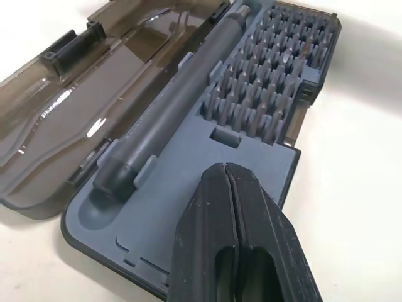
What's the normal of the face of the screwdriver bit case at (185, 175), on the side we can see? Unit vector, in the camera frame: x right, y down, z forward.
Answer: x=0.01, y=-0.53, z=-0.85
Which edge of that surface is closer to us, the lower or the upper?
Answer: Lower.
